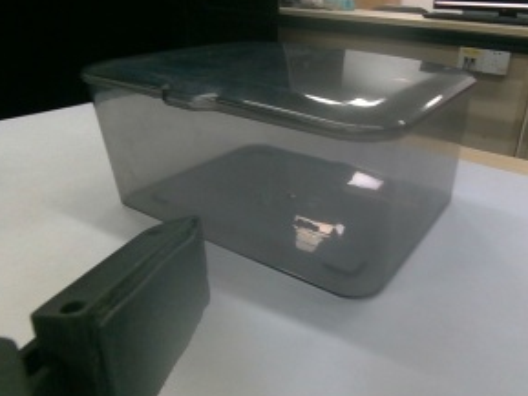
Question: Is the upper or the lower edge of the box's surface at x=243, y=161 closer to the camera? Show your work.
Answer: Normal (right, down, forward): x=-0.64, y=0.42, z=-0.64
Result: upper

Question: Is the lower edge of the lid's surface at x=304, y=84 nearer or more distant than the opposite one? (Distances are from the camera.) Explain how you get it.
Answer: Normal (right, down, forward): x=-0.08, y=-0.87, z=-0.48
Result: nearer

